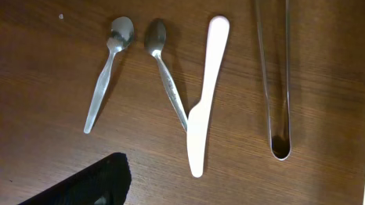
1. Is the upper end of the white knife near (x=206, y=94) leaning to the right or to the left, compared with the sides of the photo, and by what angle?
11° right
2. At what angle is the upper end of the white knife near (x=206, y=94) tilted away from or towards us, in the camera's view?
6° towards
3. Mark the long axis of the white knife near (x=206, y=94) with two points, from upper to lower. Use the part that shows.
(x=222, y=16) and (x=189, y=176)
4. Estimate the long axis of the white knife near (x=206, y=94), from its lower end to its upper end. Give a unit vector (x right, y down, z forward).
(0.18, -0.97, -0.15)
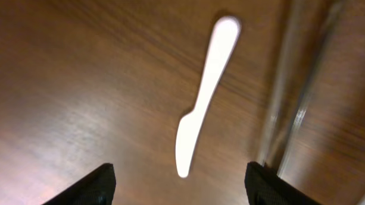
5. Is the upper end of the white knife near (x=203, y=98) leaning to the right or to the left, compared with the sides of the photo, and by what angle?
21° right
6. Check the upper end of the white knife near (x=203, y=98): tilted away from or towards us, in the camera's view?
towards
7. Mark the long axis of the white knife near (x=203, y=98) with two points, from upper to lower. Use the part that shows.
(x=233, y=17) and (x=174, y=174)
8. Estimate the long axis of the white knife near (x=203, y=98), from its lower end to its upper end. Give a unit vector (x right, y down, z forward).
(0.31, -0.90, -0.31)
